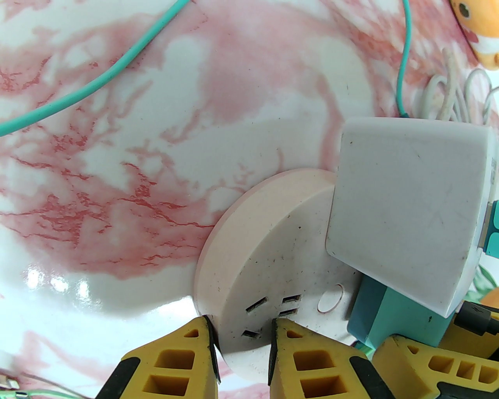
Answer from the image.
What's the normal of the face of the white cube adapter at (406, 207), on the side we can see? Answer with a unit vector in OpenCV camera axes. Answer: [-0.85, 0.05, -0.52]
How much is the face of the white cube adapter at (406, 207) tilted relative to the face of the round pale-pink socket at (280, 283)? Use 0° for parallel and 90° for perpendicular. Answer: 84 degrees
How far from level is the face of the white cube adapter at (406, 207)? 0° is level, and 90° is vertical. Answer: 85 degrees
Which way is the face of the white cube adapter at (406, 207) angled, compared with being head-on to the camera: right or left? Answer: left
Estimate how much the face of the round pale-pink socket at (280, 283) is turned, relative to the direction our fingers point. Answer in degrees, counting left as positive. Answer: -21
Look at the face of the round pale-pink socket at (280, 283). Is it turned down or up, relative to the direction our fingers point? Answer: up
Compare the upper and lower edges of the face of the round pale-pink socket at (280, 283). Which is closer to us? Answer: the upper edge
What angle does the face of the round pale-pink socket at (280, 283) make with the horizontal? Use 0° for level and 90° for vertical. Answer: 1 degree
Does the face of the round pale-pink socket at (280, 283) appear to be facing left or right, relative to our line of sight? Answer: right
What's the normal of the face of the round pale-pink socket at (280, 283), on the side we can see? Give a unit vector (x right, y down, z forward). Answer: [0.43, 0.24, -0.87]
